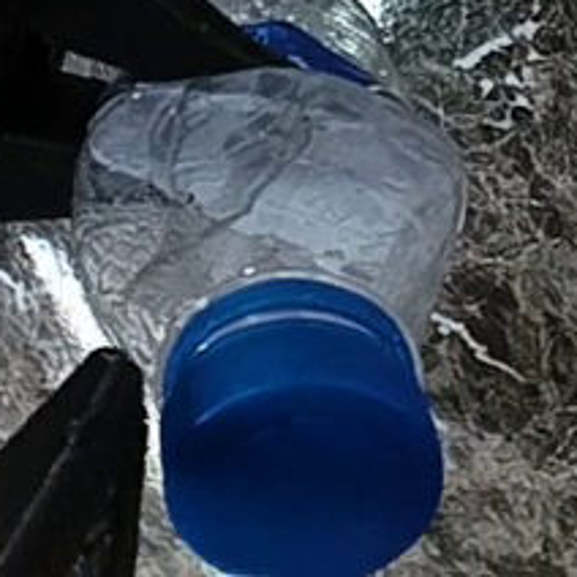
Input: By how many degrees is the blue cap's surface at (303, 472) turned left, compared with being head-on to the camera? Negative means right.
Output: 0
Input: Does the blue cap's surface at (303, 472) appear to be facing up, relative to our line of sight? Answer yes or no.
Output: no
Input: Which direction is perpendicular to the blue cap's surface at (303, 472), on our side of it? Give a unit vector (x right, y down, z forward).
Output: [-0.02, 0.35, -0.94]
